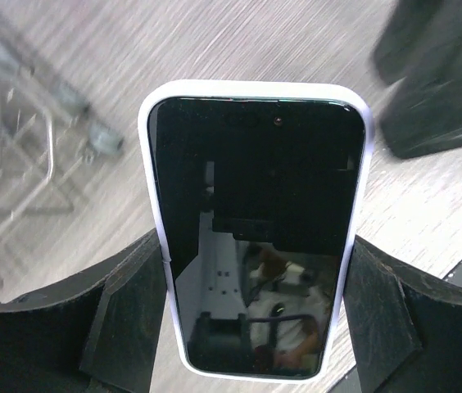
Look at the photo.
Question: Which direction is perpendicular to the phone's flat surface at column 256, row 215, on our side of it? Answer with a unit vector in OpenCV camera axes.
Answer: (-0.17, 0.45, -0.87)

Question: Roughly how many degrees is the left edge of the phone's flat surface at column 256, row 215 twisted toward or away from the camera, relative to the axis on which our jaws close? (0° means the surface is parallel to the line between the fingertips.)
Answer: 6° away

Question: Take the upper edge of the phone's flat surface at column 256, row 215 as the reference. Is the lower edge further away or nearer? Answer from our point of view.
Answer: further away

